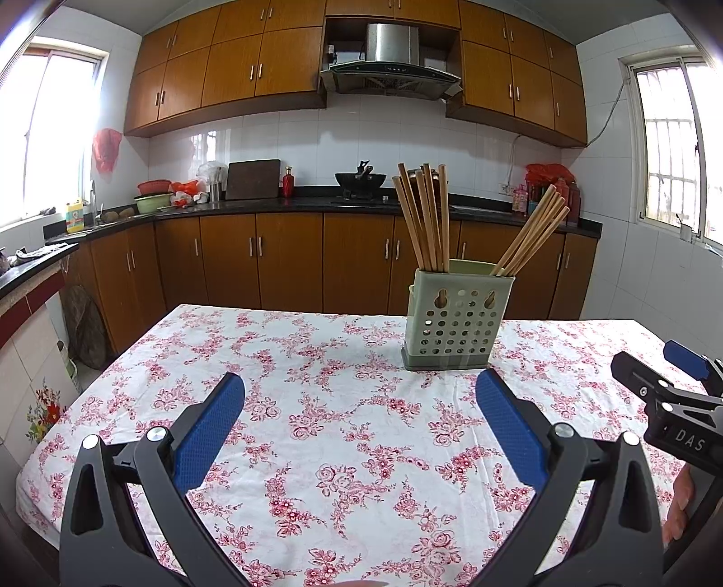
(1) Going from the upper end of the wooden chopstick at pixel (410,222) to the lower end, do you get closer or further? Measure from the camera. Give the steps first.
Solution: Ends: lower (422,270); upper (395,176)
Axis, upper to lower (right, down, forward): x=0.33, y=0.71, z=0.62
Result: Further
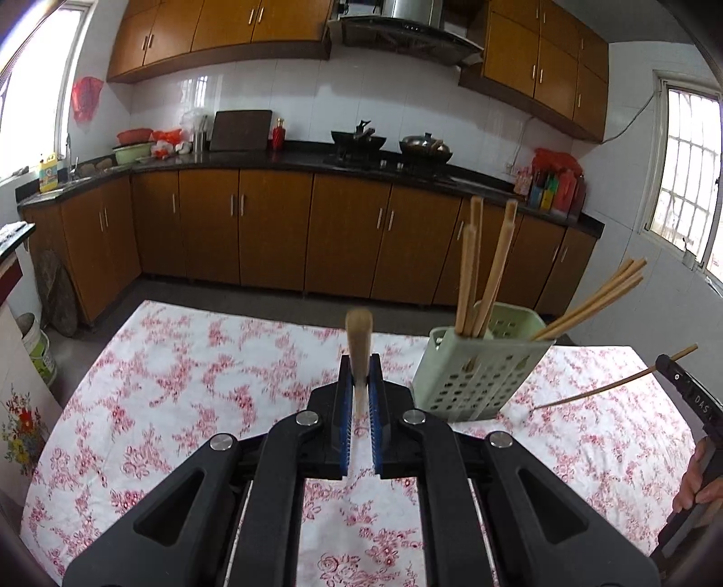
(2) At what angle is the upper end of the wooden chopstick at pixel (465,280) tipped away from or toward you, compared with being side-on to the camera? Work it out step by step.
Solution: Ends: upper (470,225); lower (457,335)
Axis, lower to upper (right, down, forward): x=-0.20, y=-0.62, z=-0.76
Result: Toward me by 51°
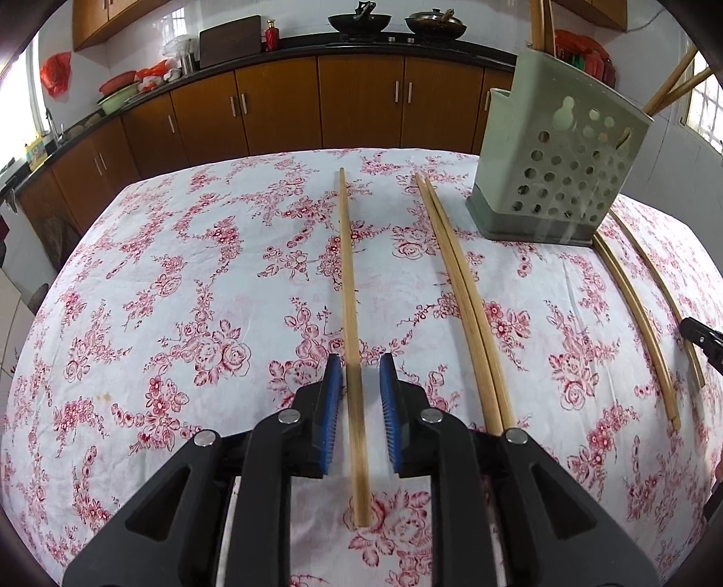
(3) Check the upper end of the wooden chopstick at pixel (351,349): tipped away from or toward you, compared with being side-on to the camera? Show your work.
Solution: Ends: upper (342,168); lower (364,527)
Axis, lower to upper (right, down, forward): x=-0.07, y=-0.79, z=0.61
Result: Away from me
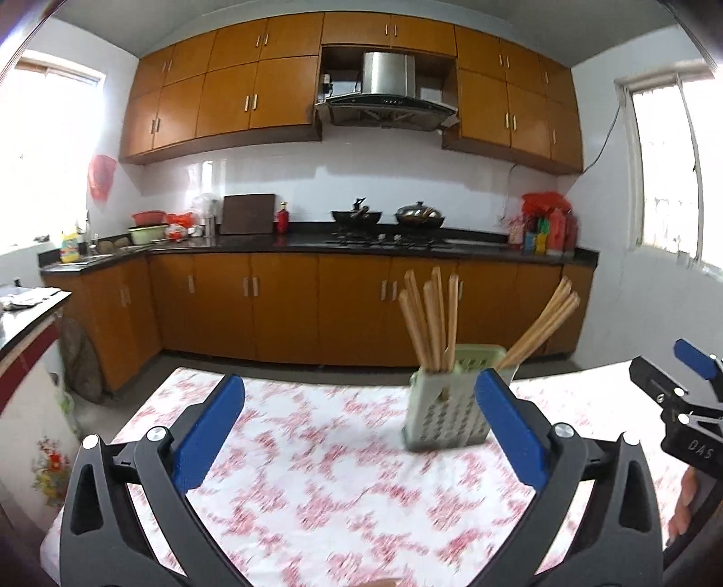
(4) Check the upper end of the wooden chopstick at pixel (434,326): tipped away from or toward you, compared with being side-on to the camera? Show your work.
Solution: Ends: upper (428,281); lower (438,372)
Axis, lower to upper (right, down, forward): x=-0.25, y=-0.78, z=-0.57
Result: Toward me
